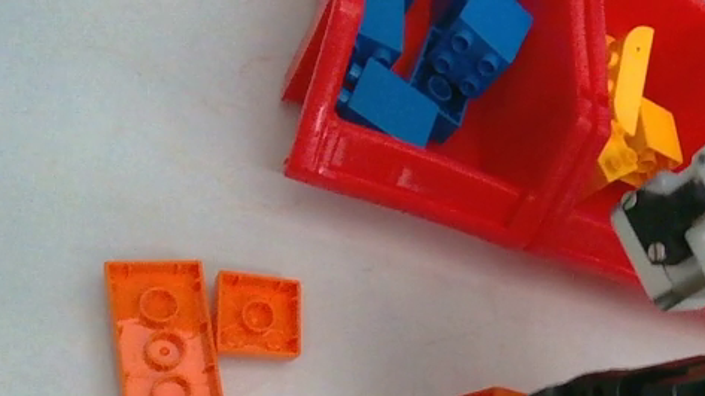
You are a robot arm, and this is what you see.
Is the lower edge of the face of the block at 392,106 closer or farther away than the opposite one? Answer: closer
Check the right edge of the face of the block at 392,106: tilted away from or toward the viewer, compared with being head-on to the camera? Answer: away
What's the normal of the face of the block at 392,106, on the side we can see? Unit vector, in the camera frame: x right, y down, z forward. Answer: x=0.39, y=-0.42, z=-0.82
